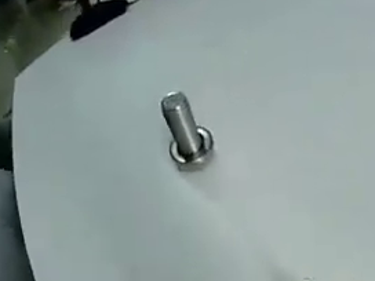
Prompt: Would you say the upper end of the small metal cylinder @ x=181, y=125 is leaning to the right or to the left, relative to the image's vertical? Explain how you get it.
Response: Ends: upper x=170, y=93; lower x=194, y=156
Result: left

